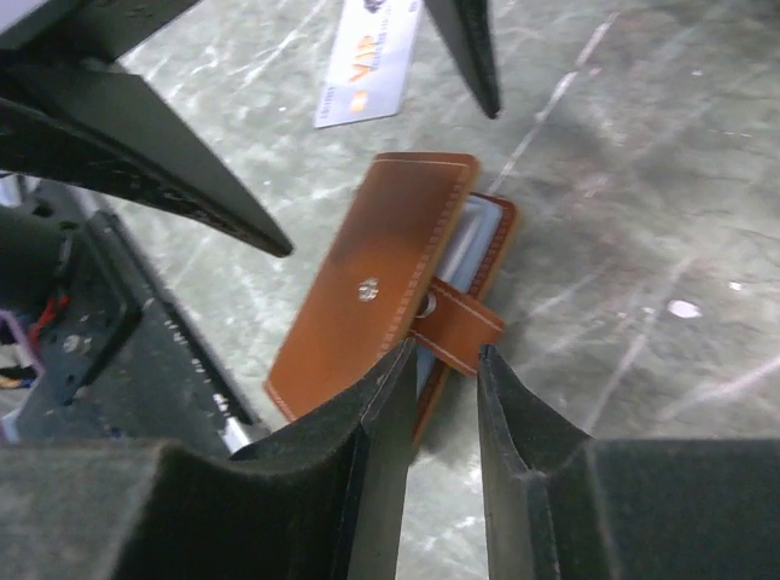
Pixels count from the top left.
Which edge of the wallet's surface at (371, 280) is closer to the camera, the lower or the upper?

The lower edge.

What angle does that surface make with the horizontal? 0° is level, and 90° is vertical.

16 degrees.

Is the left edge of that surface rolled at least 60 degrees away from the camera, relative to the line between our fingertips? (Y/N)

N

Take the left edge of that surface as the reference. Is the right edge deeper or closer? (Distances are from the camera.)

Closer.

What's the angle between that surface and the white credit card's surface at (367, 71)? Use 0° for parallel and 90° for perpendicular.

16 degrees.

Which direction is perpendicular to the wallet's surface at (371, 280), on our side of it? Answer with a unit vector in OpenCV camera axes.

(-0.76, -0.34, -0.55)

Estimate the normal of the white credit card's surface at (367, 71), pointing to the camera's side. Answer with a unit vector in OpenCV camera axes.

(-0.59, -0.27, -0.76)

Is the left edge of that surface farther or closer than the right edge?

Farther.

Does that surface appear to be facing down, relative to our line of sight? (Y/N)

N

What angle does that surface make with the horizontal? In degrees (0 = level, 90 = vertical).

0 degrees.

